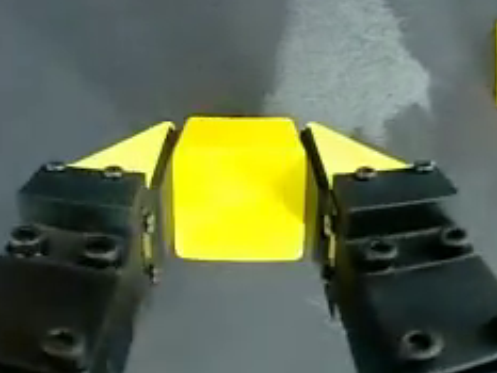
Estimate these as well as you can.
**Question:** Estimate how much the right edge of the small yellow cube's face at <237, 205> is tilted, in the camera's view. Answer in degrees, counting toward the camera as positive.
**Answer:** 1

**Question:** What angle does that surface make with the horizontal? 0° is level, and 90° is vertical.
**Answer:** 4 degrees

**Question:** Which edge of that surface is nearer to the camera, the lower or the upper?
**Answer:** The upper edge

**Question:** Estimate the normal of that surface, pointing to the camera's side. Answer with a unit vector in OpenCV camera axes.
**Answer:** (0.00, 0.36, -0.93)

